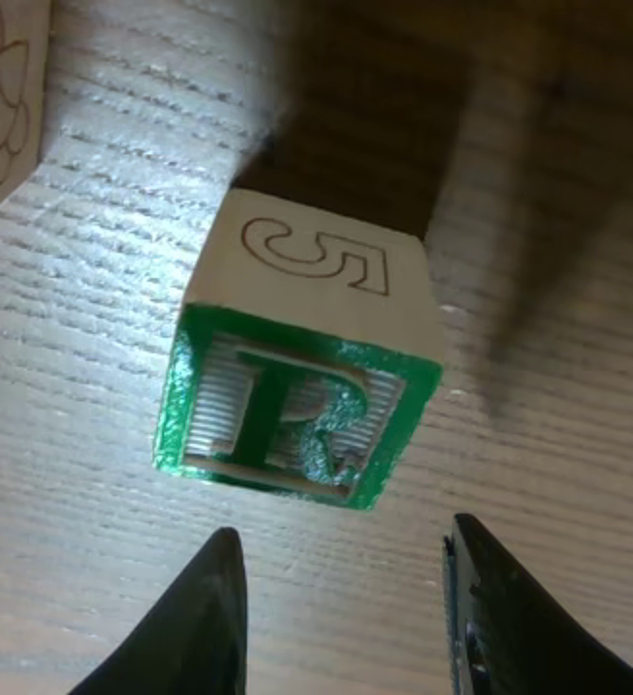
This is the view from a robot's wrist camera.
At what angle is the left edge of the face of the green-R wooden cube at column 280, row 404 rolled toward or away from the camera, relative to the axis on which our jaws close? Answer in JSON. {"direction": "none", "degrees": 0}
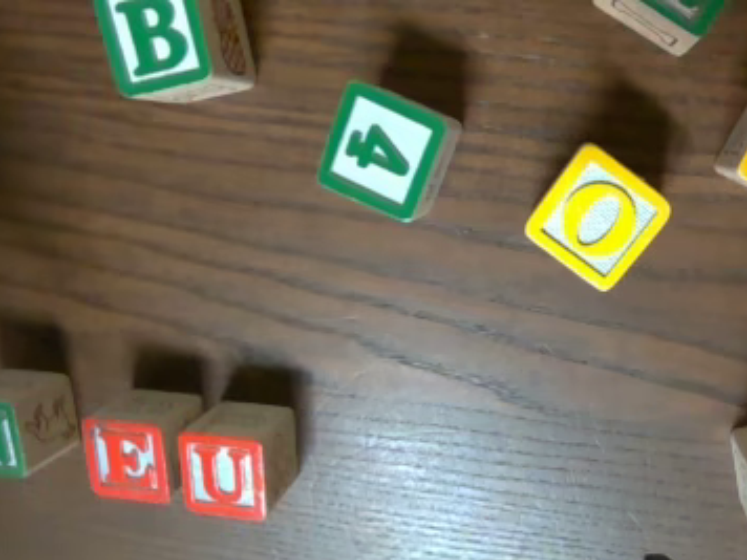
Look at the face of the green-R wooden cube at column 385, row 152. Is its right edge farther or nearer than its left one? Nearer
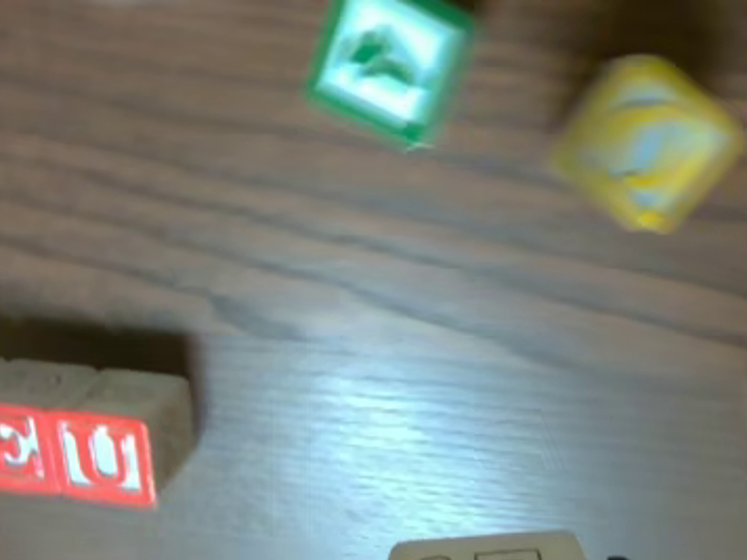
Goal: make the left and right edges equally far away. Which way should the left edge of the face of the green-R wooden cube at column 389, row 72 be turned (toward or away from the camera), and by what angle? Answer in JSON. {"turn": "toward", "degrees": 10}
